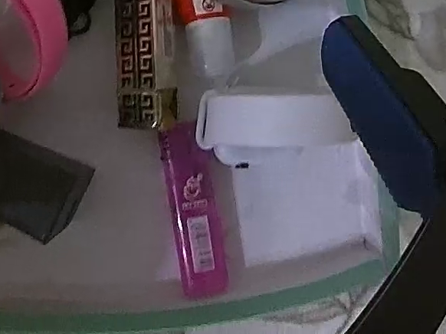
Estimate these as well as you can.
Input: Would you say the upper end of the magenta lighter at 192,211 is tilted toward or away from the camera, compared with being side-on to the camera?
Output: Toward.
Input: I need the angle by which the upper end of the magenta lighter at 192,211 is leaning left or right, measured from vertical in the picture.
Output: Left by 12°.
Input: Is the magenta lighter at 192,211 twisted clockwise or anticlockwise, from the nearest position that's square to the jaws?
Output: Anticlockwise.
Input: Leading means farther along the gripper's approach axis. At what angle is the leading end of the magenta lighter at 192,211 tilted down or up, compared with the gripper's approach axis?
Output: Up by 47°.
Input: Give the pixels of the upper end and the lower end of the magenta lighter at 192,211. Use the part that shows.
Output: 173,124 and 211,297
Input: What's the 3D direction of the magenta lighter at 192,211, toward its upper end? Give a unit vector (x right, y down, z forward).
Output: (-0.22, -0.96, -0.16)
